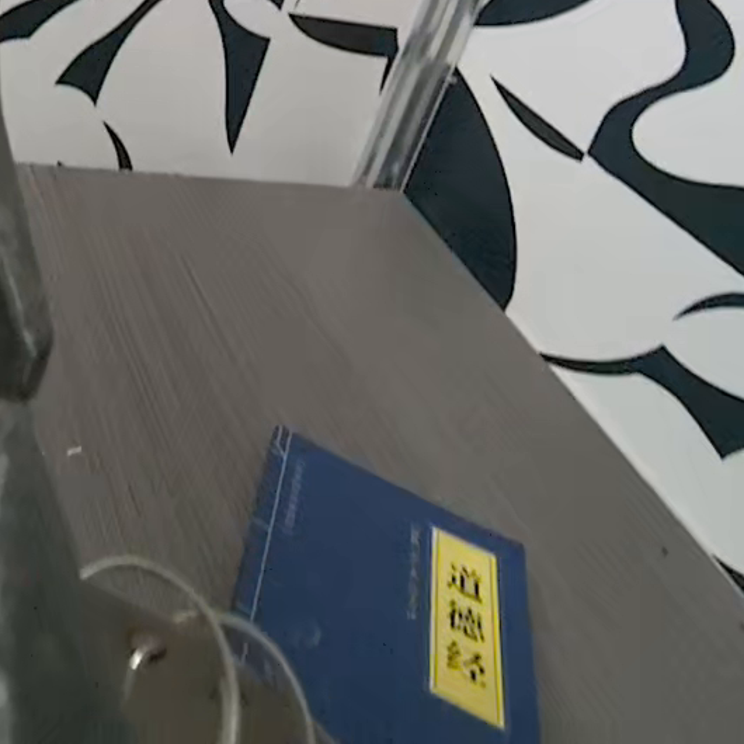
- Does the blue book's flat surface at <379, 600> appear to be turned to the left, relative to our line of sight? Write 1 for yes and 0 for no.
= 0
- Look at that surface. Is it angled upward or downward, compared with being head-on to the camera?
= Upward
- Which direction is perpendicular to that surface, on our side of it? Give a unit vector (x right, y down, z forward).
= [0.33, -0.75, -0.57]
